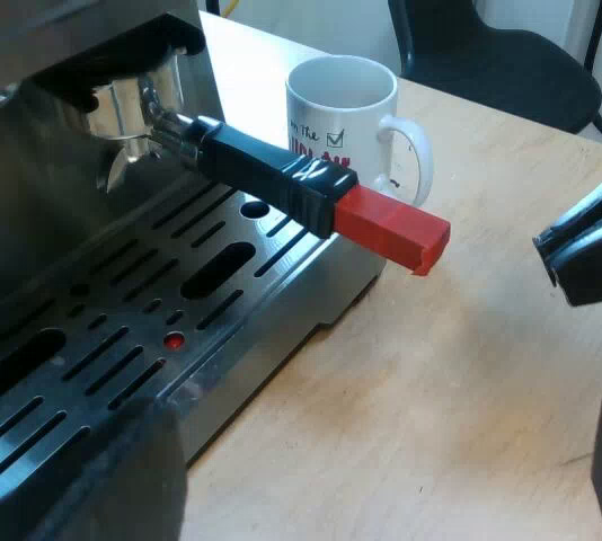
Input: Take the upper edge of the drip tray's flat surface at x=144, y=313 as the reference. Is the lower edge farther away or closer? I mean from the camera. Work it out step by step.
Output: Normal (right, down, forward): [-0.02, -0.73, -0.68]
Result: closer
